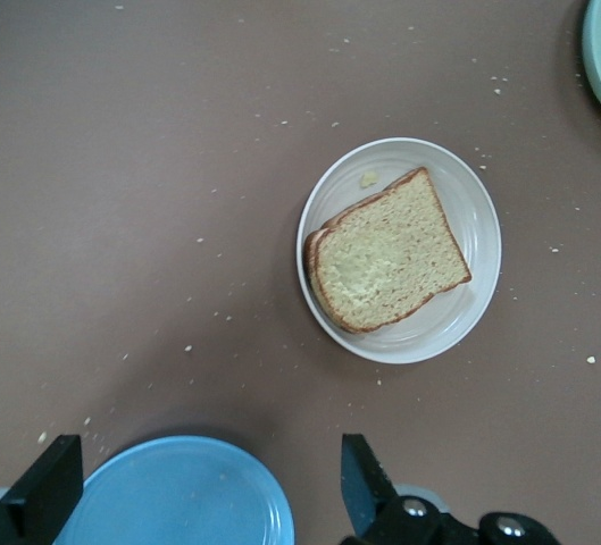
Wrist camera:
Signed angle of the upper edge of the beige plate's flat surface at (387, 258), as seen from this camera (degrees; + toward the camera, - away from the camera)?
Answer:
0
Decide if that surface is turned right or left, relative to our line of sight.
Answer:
right
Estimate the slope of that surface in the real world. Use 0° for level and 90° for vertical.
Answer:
0 deg
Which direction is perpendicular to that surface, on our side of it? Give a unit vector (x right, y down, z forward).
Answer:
(0.32, 0.02, -0.95)
